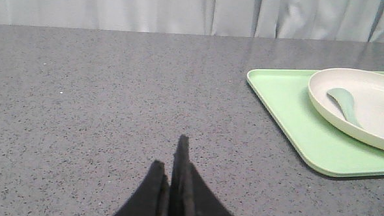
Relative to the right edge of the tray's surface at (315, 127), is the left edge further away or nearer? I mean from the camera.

nearer

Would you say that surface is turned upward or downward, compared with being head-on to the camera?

upward

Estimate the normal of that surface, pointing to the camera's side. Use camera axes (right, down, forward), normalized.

[0.13, -0.83, -0.54]

